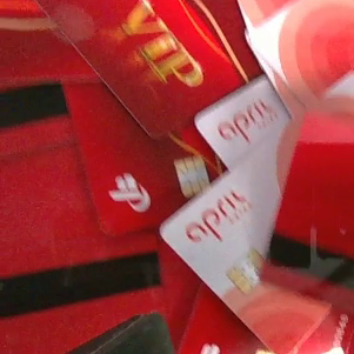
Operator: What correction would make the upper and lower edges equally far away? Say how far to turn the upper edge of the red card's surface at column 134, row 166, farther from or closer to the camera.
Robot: Turn it 6° closer to the camera
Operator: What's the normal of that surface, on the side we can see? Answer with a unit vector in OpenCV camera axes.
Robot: x=0.02, y=-0.09, z=-1.00
